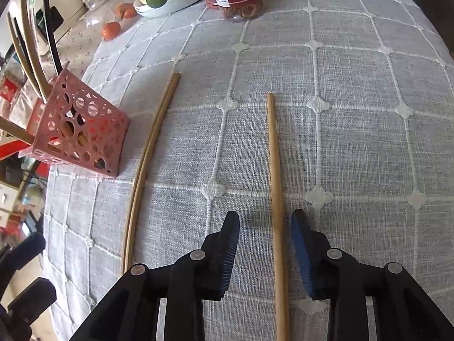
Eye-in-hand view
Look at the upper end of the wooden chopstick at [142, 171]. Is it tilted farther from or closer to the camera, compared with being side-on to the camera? Farther
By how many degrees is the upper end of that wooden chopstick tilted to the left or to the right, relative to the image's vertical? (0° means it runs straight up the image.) 14° right
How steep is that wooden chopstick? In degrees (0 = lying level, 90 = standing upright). 1°
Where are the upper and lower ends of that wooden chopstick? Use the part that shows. [178, 73] and [126, 275]
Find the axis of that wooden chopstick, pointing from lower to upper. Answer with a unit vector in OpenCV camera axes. (0.19, -0.95, 0.23)
